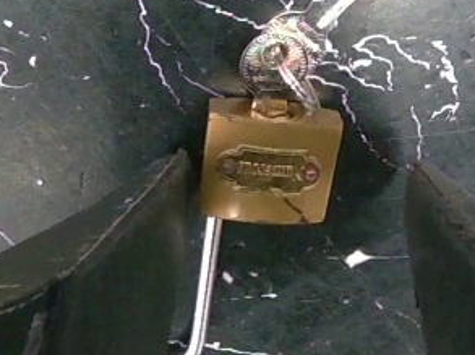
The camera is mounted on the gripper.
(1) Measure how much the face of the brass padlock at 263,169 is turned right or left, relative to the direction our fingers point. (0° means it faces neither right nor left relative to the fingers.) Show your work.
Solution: Normal (right, down, forward): (-0.09, 0.43, -0.90)
Fingers: (0.07, -0.85, 0.53)
Result: Right by 1 deg
